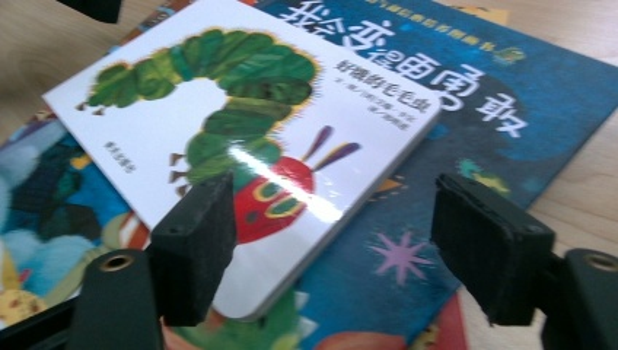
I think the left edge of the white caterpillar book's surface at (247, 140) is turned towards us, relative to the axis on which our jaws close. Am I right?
no
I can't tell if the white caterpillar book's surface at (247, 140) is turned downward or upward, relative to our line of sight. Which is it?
up
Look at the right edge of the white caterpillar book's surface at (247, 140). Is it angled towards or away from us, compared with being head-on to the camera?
towards
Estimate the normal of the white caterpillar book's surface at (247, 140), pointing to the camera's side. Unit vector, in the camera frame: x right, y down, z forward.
[-0.15, -0.51, -0.85]
